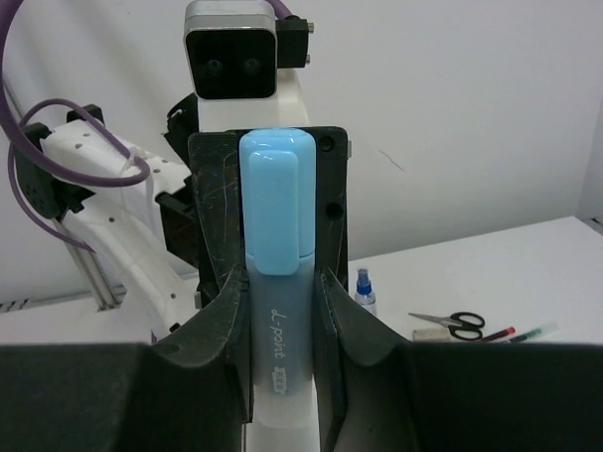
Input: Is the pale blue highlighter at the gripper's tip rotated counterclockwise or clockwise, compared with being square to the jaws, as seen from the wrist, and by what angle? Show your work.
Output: Ends: upper (x=273, y=128); lower (x=288, y=427)
Axis, lower to upper (right, down, forward): [-0.03, -0.95, -0.32]
Fingers: [-0.03, -0.76, 0.65]
Result: counterclockwise by 2 deg
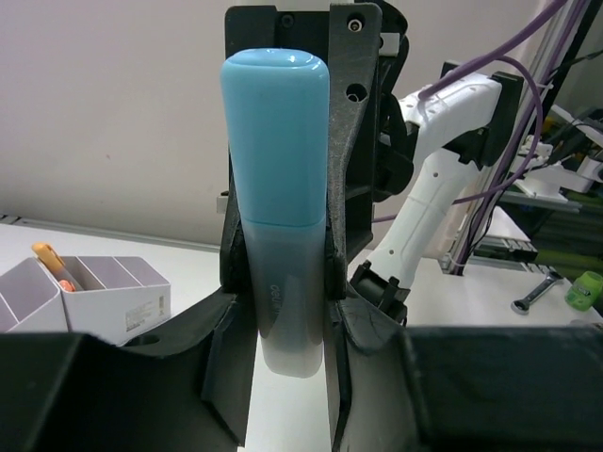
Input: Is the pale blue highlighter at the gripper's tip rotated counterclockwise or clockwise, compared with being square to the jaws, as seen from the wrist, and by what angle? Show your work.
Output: Ends: upper (x=273, y=48); lower (x=293, y=378)
Axis, lower to upper (right, down, forward): [-0.02, -0.84, -0.55]
Fingers: [0.00, -0.77, 0.64]
Result: counterclockwise by 1 deg
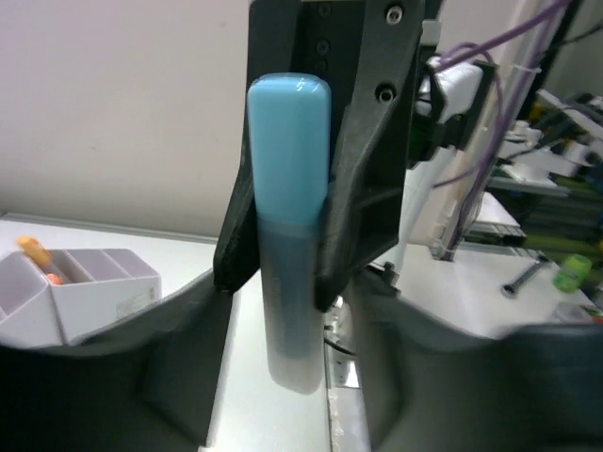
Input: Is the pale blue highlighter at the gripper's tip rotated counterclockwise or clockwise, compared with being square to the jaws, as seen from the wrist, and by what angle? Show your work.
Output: Ends: upper (x=291, y=73); lower (x=289, y=393)
Axis, lower to upper (right, down, forward): [0.02, -0.89, -0.45]
Fingers: [0.00, -0.77, 0.64]
Result: clockwise by 2 deg
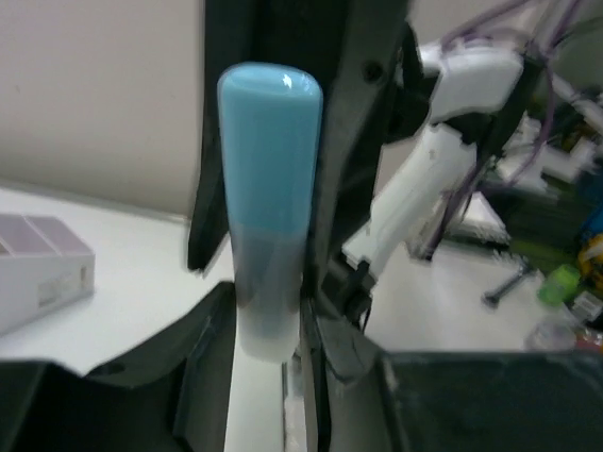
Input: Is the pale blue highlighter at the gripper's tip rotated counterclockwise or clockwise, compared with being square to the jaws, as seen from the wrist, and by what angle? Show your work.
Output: Ends: upper (x=270, y=63); lower (x=267, y=362)
Axis, lower to upper (right, down, forward): [0.06, -0.77, -0.64]
Fingers: [-0.03, -0.75, 0.66]
Result: clockwise by 2 deg
